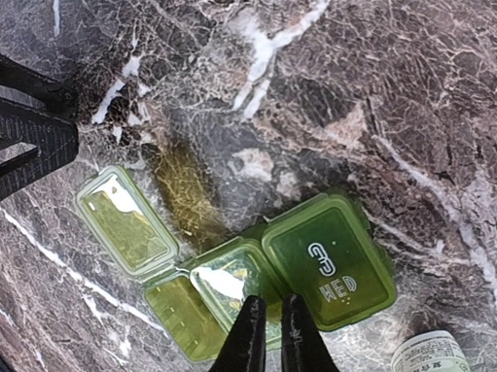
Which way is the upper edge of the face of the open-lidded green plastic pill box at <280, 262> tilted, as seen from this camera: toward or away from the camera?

toward

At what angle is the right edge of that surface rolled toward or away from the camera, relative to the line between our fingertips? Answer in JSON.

{"direction": "toward", "degrees": 15}

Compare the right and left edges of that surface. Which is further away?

left

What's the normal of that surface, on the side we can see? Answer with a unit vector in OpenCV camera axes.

[-0.33, 0.18, -0.92]

